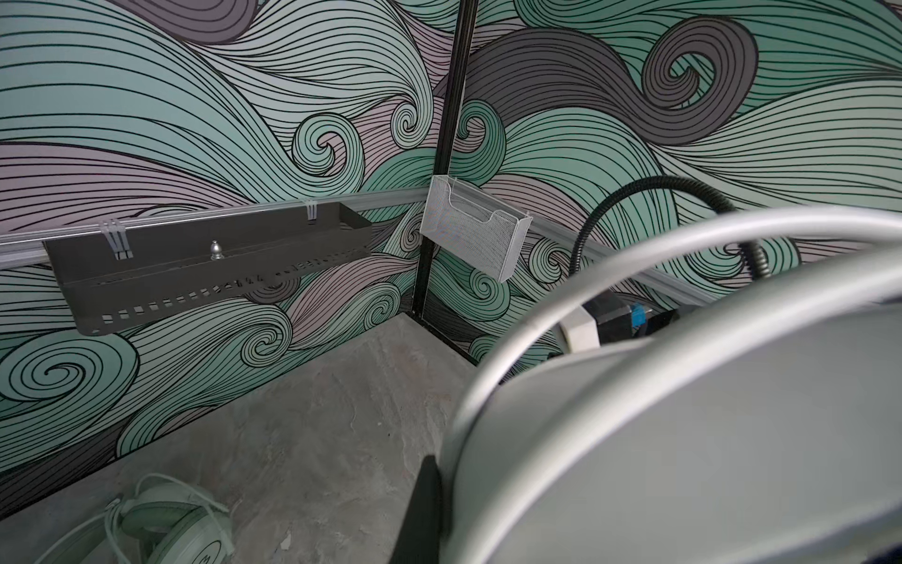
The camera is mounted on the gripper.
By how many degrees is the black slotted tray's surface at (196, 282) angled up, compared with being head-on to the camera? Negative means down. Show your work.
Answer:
Normal (right, down, forward): (0.75, 0.47, -0.47)
Result: -29
